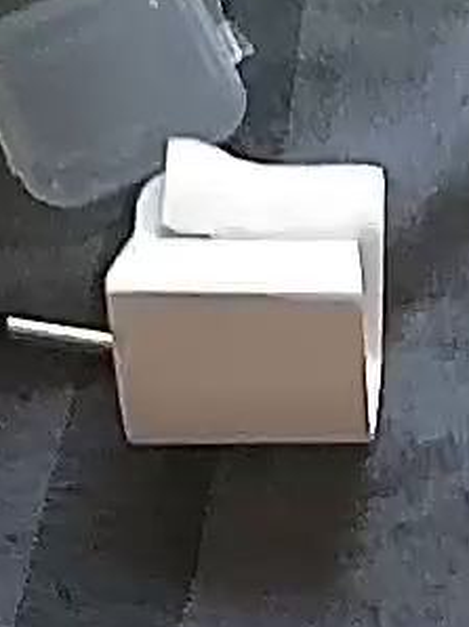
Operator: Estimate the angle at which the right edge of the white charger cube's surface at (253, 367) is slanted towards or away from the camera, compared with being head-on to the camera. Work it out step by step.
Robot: Normal (right, down, forward): (-0.09, 0.57, -0.82)
Result: 6° towards the camera
